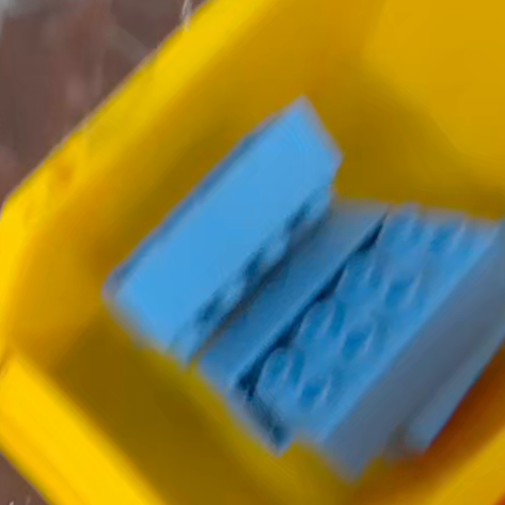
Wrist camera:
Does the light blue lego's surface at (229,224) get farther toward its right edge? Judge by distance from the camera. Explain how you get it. Normal (right, down, forward): [0.31, -0.14, -0.94]
Result: Yes
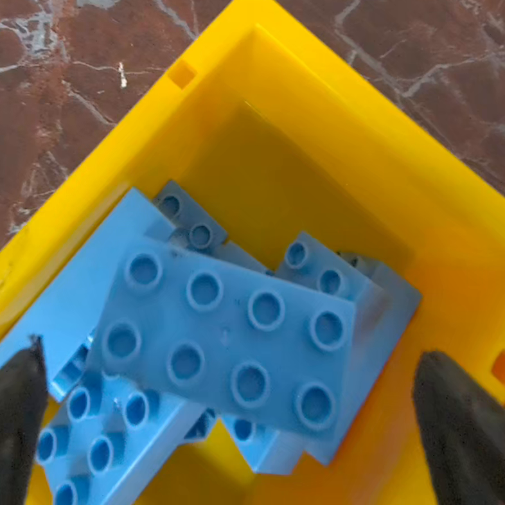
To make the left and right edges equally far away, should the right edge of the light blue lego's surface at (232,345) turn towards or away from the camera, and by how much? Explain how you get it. Normal (right, down, forward): [0.13, 0.07, -0.99]
Result: Turn it 5 deg towards the camera
